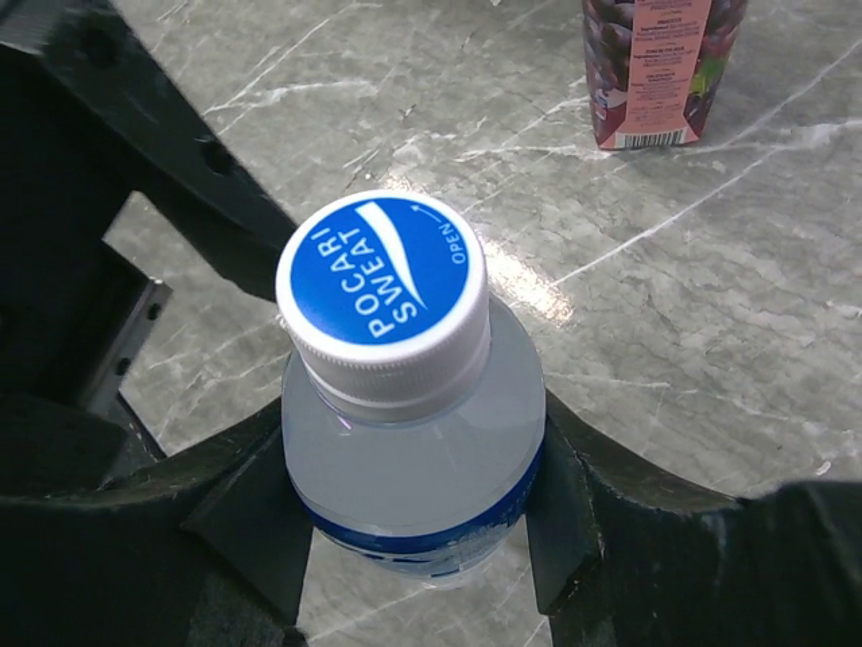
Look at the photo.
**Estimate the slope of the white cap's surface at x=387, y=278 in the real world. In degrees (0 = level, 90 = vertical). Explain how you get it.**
Normal (right, down, forward): (-0.06, -0.47, -0.88)
Up: (-0.32, -0.20, -0.93)
Result: 22°.

